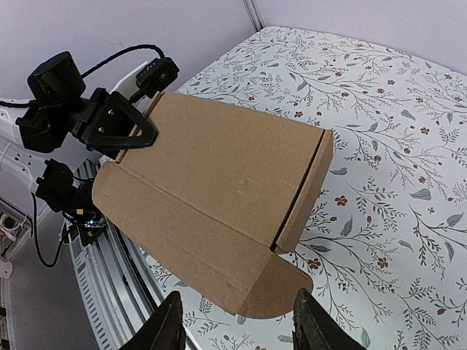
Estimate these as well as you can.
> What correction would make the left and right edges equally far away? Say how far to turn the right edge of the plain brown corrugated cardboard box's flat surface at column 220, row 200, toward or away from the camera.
turn it 23° away from the camera
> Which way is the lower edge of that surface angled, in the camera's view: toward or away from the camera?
toward the camera
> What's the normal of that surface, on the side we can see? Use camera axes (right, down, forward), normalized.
x=-0.33, y=-0.39, z=-0.86
